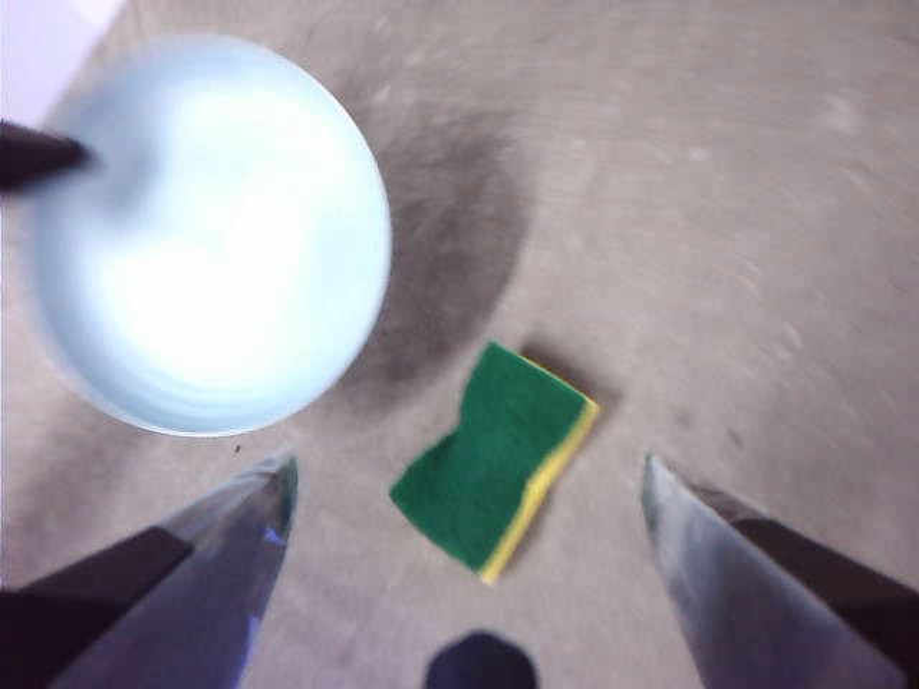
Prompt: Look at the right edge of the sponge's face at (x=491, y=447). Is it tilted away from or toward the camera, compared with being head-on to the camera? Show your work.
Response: Normal (right, down, forward): (-0.37, -0.29, -0.88)
Result: Toward

